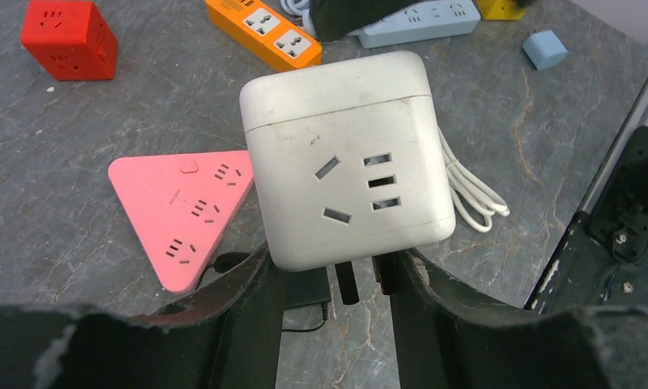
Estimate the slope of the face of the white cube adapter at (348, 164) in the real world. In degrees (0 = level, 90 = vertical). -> 22 degrees
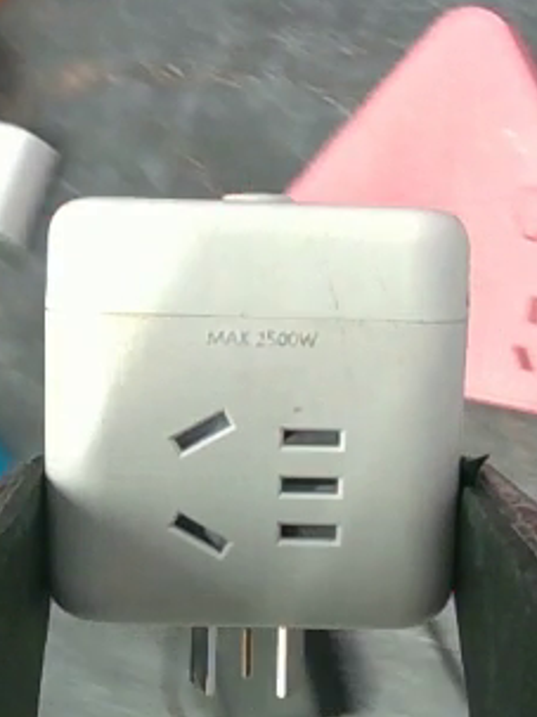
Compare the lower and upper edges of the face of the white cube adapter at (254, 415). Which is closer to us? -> upper
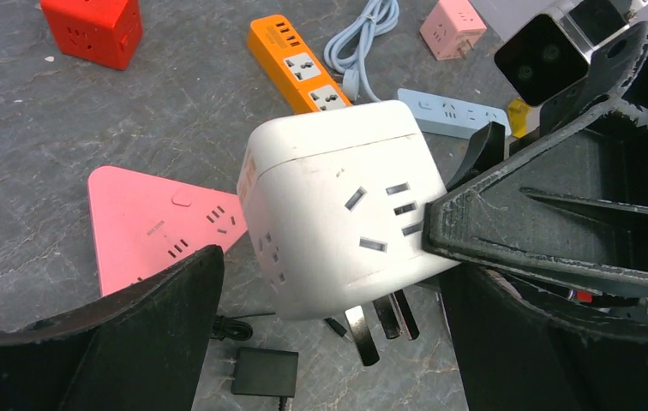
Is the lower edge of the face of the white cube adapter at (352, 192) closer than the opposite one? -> yes
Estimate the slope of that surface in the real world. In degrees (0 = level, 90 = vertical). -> 9 degrees
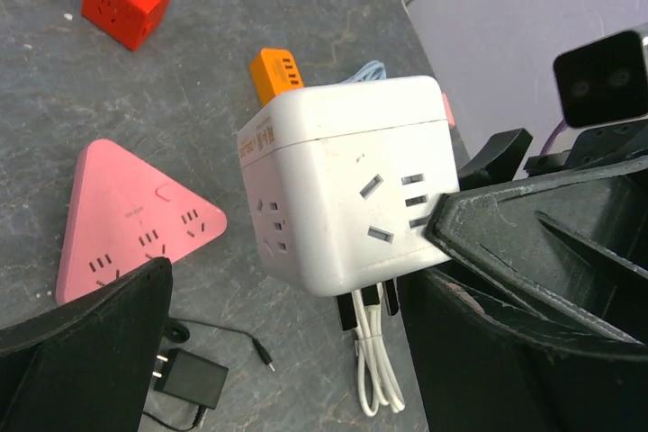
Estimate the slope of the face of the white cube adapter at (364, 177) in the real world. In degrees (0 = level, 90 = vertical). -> 27 degrees
